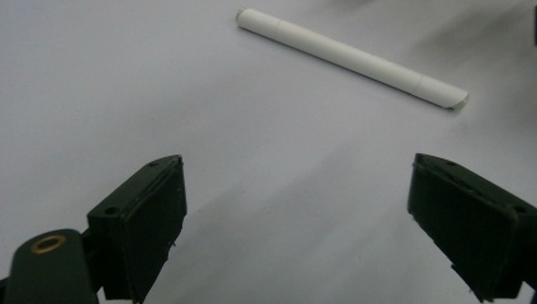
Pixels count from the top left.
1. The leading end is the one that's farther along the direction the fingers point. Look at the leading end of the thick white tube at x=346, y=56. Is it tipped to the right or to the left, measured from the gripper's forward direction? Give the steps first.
Ends: left x=237, y=13; right x=464, y=104
Axis, right to left (right, down, forward): x=-0.89, y=-0.43, z=0.16
Fingers: x=0.00, y=-0.30, z=0.95
Result: Left.
